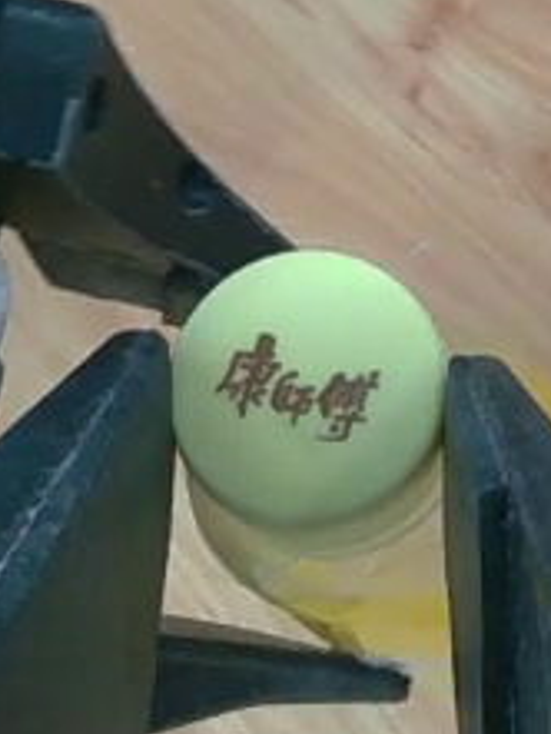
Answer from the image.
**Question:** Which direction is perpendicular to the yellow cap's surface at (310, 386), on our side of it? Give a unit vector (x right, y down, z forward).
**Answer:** x=-0.07, y=-0.25, z=-0.97

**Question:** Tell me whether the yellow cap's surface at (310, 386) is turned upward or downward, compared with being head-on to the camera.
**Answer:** Up.

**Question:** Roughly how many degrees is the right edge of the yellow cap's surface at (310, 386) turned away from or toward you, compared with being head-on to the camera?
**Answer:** 3 degrees toward.

